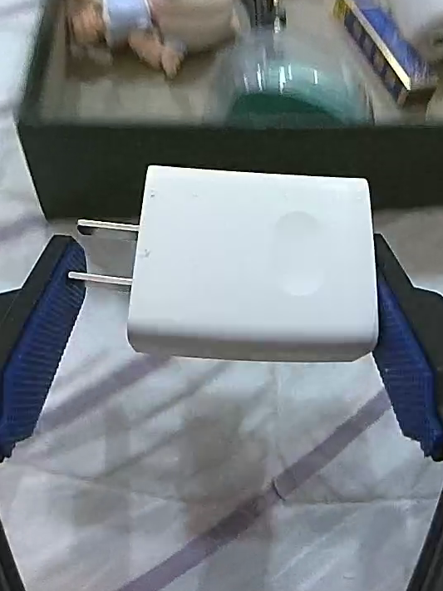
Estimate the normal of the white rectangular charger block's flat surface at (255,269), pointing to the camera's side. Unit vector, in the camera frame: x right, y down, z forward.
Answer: [0.04, -0.25, -0.97]
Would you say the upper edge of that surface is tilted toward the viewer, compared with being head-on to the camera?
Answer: no
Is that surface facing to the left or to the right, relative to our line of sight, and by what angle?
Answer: 6° right
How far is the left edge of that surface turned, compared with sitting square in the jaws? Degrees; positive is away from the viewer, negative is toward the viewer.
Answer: -1
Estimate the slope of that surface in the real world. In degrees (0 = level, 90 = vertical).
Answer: 9°
